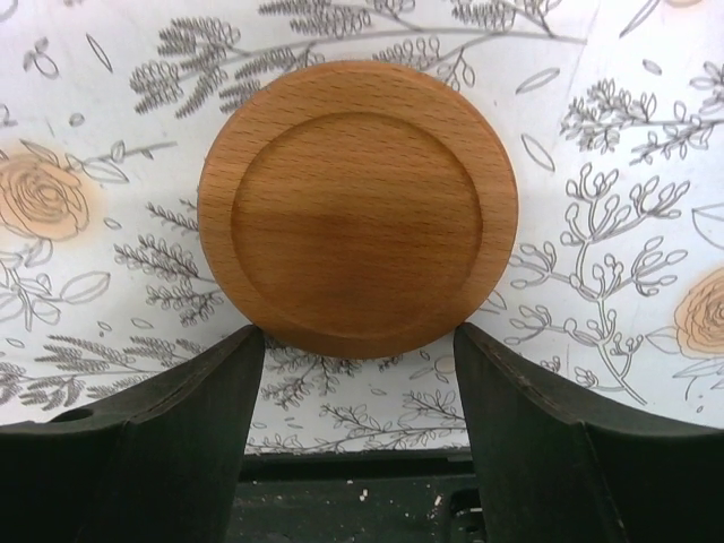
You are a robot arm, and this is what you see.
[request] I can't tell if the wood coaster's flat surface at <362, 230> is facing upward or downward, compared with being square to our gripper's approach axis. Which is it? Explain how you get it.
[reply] Normal (right, down, forward): [0.00, 0.49, -0.87]
Fingers: [0.01, -0.76, 0.65]
Result: up
